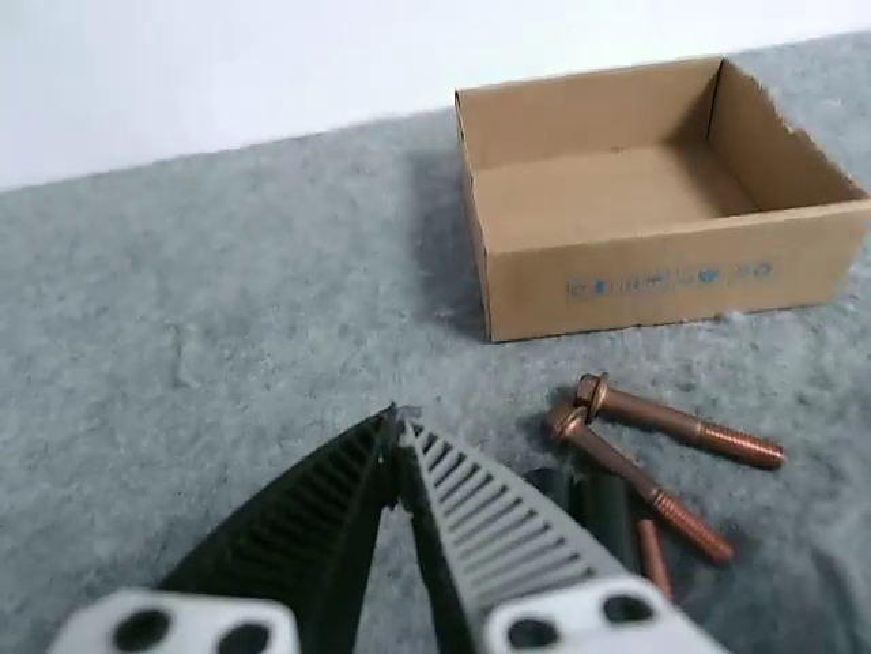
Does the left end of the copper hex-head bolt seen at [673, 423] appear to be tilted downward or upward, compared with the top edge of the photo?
Up.
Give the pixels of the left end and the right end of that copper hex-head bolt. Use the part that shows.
[576, 389] and [783, 461]
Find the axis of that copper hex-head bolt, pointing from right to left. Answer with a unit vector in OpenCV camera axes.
x=-0.89, y=-0.30, z=0.35
